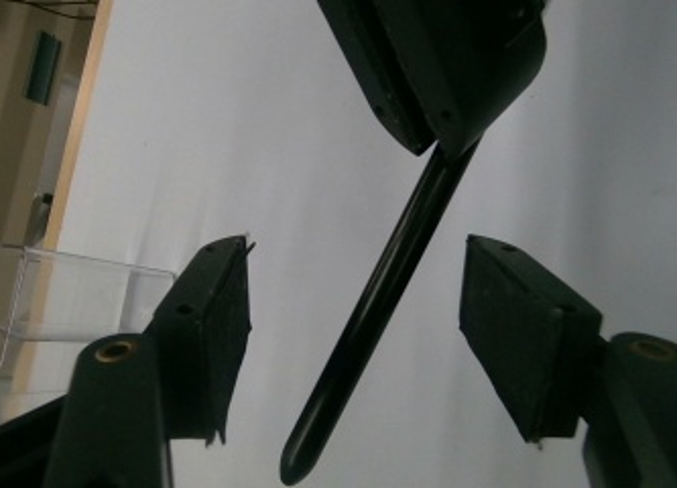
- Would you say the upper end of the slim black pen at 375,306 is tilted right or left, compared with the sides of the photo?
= Right
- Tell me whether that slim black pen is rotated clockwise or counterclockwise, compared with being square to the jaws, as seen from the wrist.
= Clockwise
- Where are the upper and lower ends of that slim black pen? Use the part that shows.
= 461,136 and 285,484
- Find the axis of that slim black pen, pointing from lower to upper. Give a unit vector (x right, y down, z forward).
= (0.44, -0.90, -0.02)
